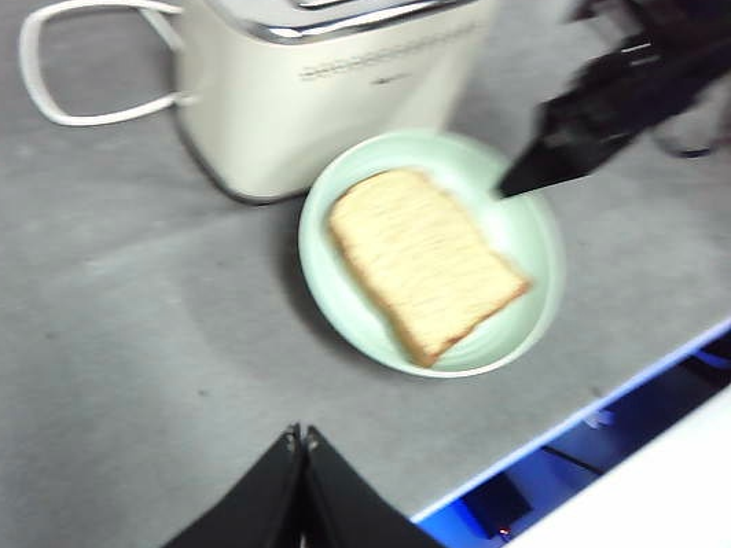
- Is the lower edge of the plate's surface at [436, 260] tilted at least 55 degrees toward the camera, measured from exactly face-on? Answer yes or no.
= No
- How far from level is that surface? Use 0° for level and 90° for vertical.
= 5 degrees
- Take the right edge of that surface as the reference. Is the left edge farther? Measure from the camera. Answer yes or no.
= No
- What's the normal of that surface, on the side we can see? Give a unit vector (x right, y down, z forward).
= [0.20, -0.51, -0.83]
